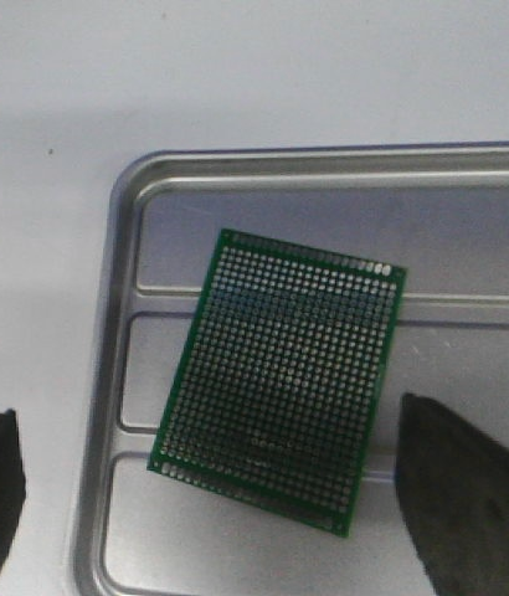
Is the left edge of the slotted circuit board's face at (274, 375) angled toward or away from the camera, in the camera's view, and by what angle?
Away from the camera by 3°.

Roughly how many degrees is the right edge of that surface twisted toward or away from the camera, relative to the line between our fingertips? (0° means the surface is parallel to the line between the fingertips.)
Toward the camera by 8°.

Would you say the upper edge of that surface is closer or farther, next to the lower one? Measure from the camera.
Farther.

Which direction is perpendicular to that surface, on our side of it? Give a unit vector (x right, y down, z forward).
(-0.08, -0.30, -0.95)

